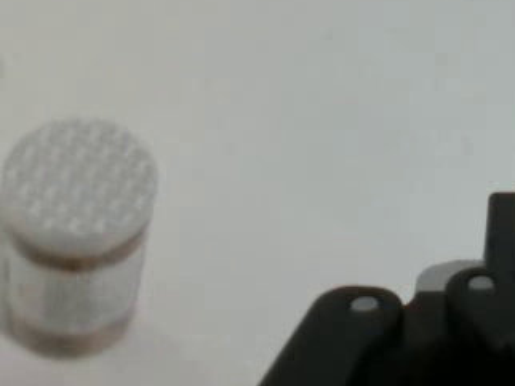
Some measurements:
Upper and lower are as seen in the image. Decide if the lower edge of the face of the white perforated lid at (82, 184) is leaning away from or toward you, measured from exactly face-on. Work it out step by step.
Normal (right, down, forward): (0.12, -0.55, -0.83)
Result: Toward
